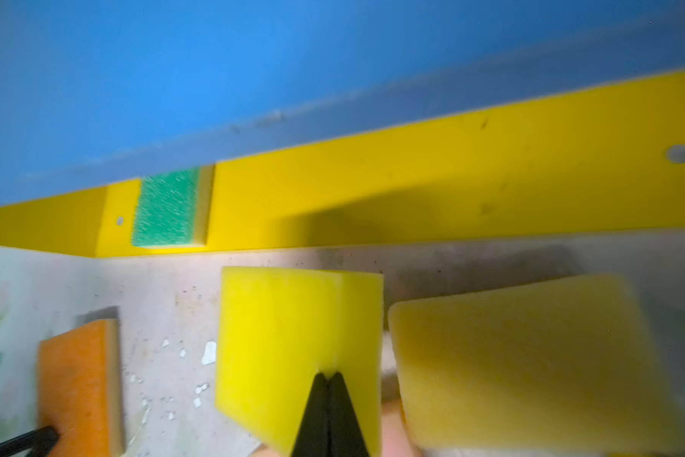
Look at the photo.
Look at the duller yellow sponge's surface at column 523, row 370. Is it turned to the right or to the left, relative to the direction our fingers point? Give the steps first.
Normal (right, down, forward): (-0.28, -0.25, -0.93)
Fingers: (-0.07, -0.42, 0.91)
Result: To the left
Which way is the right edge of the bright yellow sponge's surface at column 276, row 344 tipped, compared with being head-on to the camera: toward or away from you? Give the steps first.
Normal (right, down, forward): (-0.61, -0.15, -0.78)
Result: Toward me
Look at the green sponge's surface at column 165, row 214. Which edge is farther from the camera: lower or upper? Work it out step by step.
Normal (right, down, forward): (-0.26, -0.21, -0.94)
Result: The upper edge
